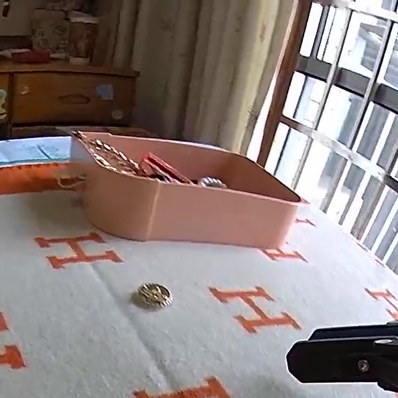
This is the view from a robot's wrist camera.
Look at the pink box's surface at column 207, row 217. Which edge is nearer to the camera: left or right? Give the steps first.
Normal (right, down, forward): (0.40, 0.41, -0.82)
Result: Left
